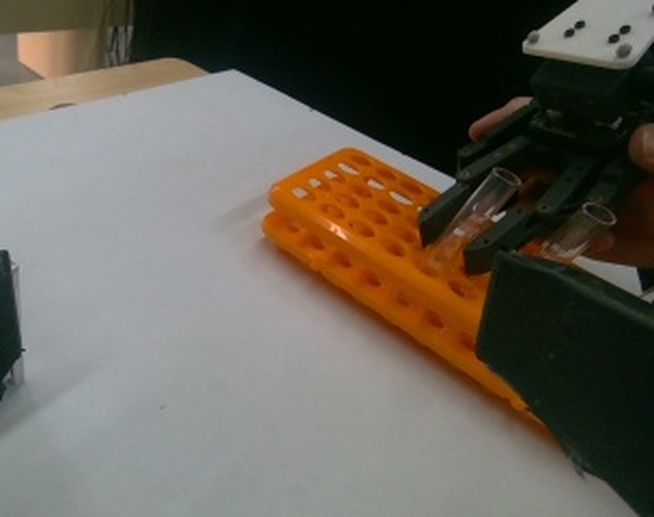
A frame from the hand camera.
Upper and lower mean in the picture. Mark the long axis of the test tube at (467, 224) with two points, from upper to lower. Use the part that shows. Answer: (511, 172) and (427, 272)
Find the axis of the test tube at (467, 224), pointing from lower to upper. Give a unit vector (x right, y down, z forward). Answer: [0.45, -0.72, -0.52]
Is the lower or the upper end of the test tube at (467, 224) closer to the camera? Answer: Upper.
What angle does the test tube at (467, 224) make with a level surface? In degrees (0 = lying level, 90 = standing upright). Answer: 84°.
